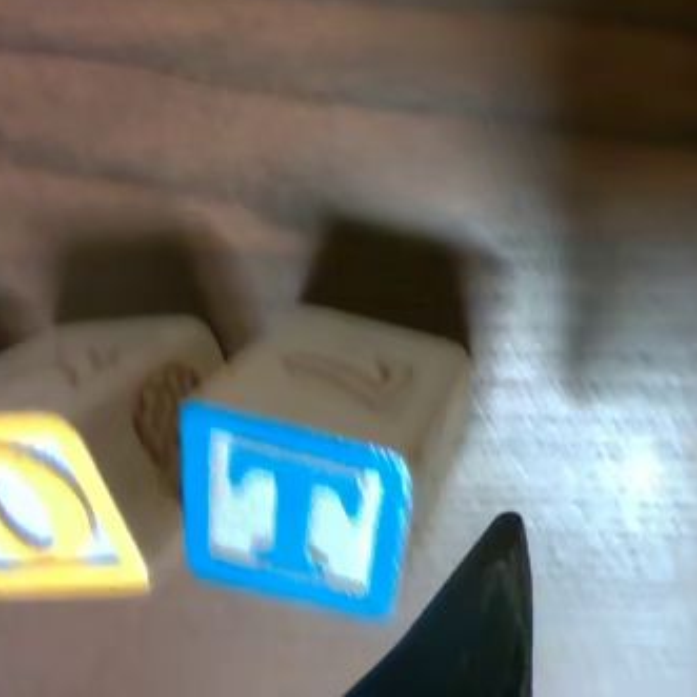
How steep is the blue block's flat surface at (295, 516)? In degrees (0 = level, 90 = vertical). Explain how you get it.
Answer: Normal (right, down, forward): [-0.40, 0.39, -0.83]
Up: [-0.39, 0.45, -0.80]
Result: 4°
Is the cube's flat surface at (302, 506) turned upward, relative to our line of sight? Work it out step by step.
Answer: Normal (right, down, forward): [-0.40, 0.39, -0.83]
Result: No
